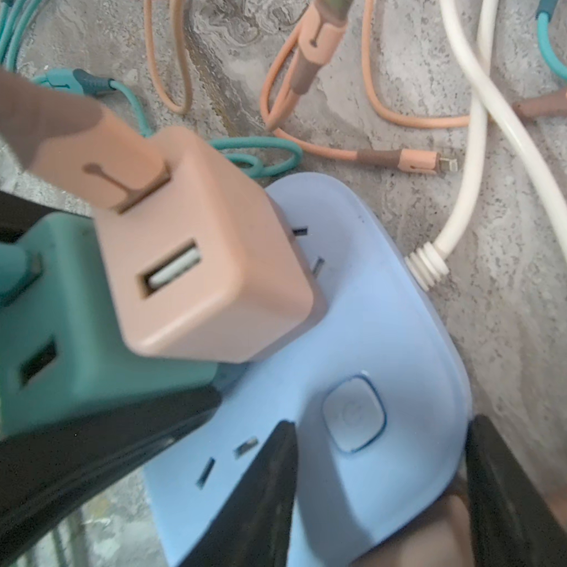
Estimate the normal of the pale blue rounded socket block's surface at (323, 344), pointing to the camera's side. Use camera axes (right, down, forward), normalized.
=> x=-0.48, y=-0.13, z=-0.87
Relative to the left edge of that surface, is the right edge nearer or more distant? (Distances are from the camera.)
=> nearer
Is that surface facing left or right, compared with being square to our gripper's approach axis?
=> left
